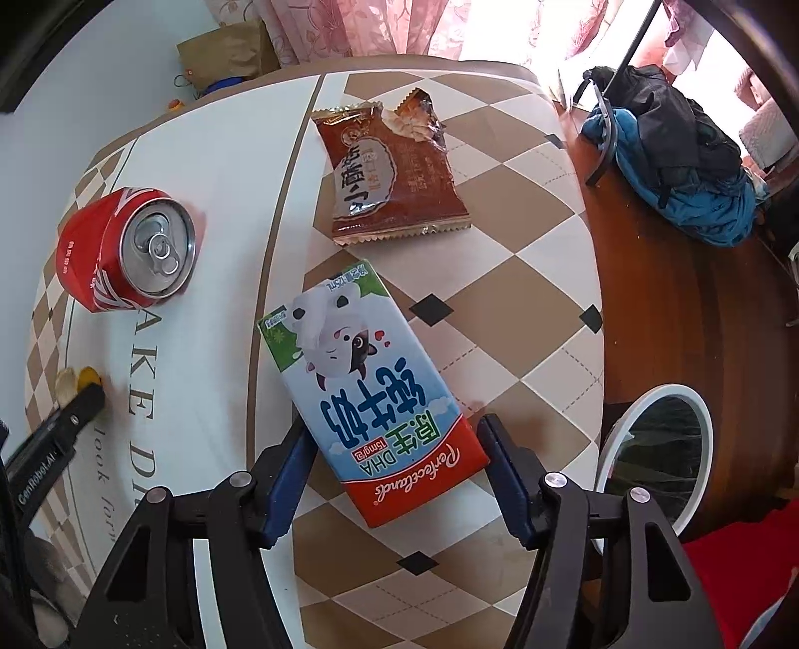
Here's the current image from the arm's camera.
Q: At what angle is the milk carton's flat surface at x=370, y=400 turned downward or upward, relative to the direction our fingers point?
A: 23 deg upward
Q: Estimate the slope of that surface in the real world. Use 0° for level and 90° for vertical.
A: 1 deg
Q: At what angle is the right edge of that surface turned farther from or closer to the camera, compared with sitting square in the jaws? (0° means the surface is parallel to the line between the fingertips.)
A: 4 deg closer to the camera
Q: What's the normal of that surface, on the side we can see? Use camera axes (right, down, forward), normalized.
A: x=-0.06, y=-0.20, z=-0.98
